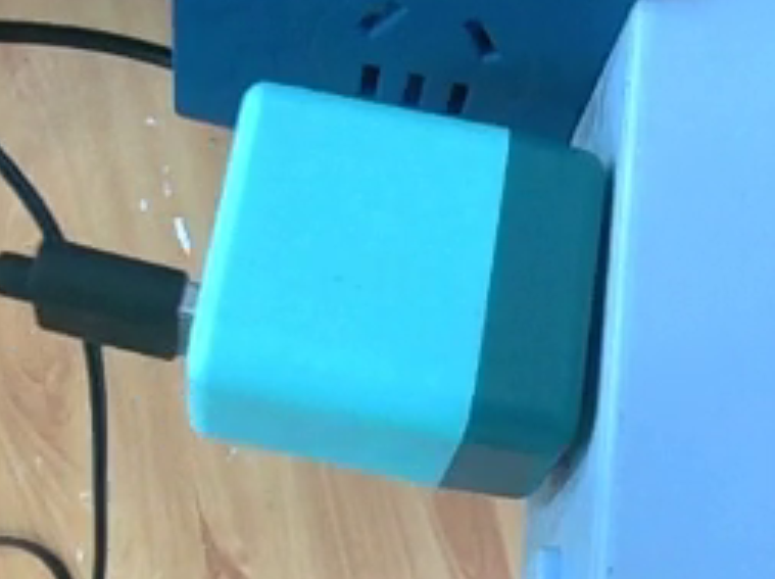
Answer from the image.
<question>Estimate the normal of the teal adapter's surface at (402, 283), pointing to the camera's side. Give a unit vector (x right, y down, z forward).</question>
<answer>(-0.02, -0.35, -0.94)</answer>
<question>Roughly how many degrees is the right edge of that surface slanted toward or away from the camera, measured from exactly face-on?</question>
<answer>1 deg toward the camera</answer>
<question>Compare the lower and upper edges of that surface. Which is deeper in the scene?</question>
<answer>The upper edge</answer>
